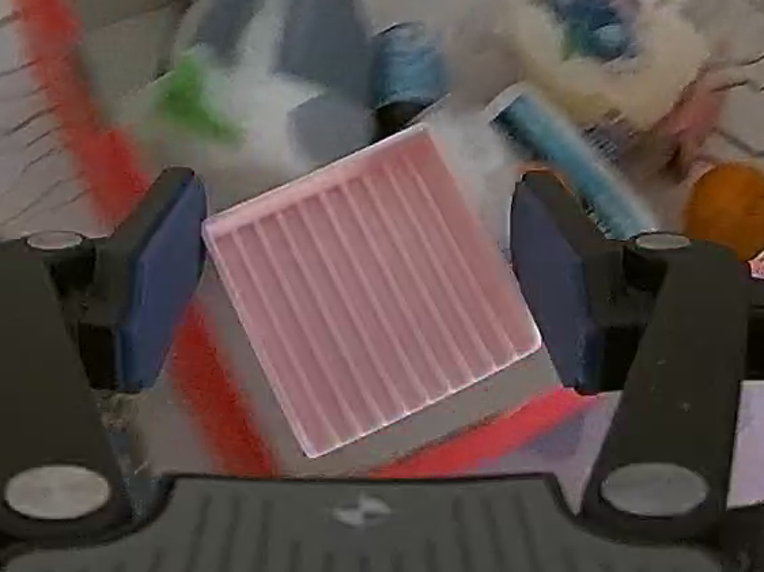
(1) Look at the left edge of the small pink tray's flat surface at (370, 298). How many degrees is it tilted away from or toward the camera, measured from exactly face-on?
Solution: toward the camera by 3°
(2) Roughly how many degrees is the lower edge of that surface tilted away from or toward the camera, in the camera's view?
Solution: toward the camera by 5°
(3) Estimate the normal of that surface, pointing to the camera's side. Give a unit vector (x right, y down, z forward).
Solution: [0.06, -0.11, -0.99]
